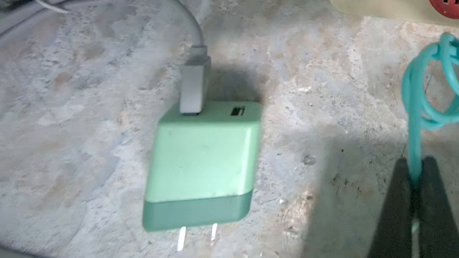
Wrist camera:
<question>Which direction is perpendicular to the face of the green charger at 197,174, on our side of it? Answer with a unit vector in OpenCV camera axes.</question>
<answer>x=-0.21, y=0.36, z=-0.91</answer>
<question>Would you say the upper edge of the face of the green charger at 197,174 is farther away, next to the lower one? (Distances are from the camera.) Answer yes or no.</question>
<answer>No.</answer>
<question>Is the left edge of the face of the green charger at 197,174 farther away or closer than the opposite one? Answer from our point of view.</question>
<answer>Farther away.</answer>
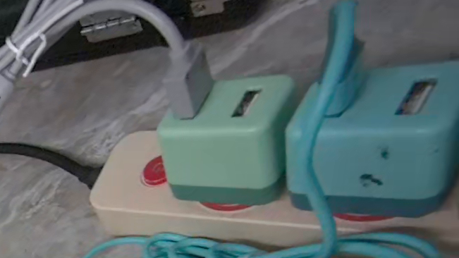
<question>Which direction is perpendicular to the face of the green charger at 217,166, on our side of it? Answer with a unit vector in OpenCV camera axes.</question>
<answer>x=-0.31, y=0.71, z=-0.63</answer>
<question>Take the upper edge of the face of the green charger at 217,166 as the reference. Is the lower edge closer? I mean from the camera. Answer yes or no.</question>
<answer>No.</answer>
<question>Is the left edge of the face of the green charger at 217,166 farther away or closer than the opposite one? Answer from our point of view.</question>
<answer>Farther away.</answer>
